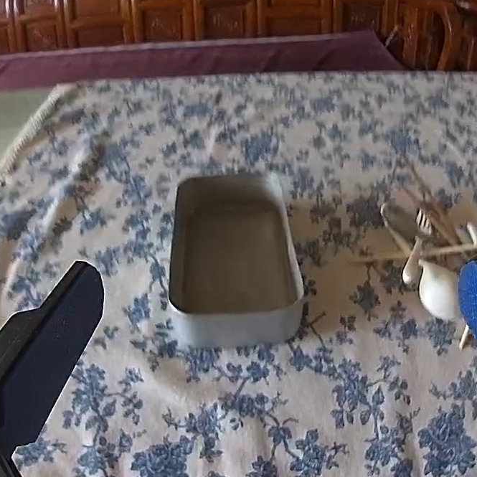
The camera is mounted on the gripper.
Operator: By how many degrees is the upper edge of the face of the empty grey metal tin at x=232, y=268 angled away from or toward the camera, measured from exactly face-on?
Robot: 42 degrees away from the camera
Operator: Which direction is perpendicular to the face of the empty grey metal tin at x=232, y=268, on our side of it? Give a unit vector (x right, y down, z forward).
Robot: [-0.04, -0.72, -0.70]
